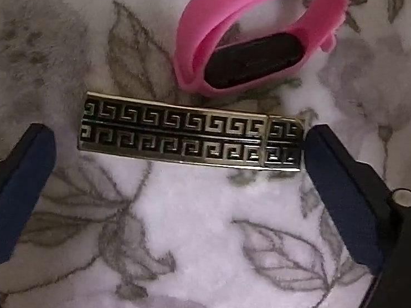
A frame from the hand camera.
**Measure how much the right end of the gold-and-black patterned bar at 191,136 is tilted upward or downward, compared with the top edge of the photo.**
downward by 7°

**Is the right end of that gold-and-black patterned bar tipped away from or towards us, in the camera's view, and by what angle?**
away from us by 10°

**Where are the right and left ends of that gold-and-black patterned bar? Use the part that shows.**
302,146 and 81,120

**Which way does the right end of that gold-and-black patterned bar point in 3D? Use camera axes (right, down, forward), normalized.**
x=0.98, y=0.11, z=0.19

